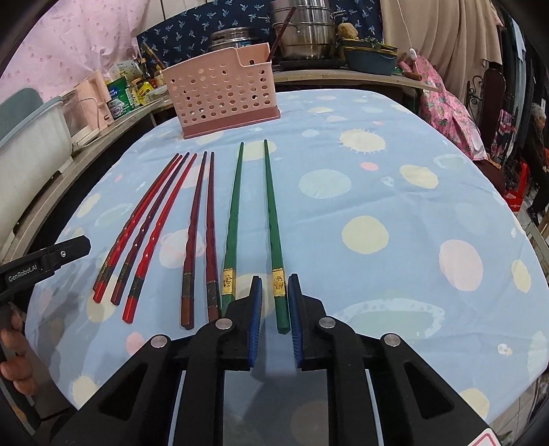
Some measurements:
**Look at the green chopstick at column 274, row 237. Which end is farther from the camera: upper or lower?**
upper

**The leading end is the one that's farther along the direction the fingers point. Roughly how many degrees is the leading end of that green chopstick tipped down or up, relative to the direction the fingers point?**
up by 32 deg

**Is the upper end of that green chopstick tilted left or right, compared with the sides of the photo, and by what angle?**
left by 5 deg

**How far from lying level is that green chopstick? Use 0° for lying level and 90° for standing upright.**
1 deg

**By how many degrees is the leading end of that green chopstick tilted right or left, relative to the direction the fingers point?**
left by 5 deg

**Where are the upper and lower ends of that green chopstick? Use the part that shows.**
column 265, row 139 and column 284, row 334

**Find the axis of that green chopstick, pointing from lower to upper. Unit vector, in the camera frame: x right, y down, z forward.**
x=-0.07, y=-0.71, z=0.70

